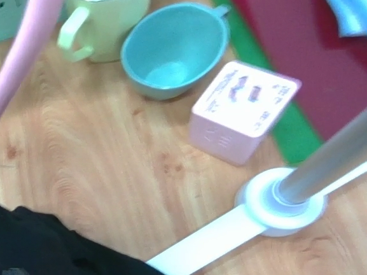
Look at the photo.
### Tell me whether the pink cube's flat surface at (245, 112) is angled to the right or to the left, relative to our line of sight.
Right.

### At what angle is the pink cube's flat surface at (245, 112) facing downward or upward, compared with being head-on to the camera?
Up by 31 degrees.

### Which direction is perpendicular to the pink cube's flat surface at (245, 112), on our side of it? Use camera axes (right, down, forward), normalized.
(0.08, -0.48, -0.88)

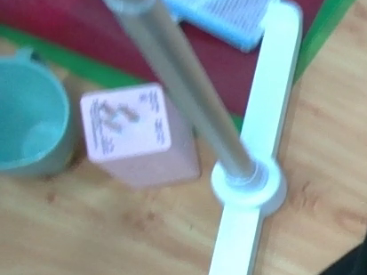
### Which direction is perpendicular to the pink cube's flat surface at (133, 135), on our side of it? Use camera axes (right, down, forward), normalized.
(-0.35, -0.44, -0.83)

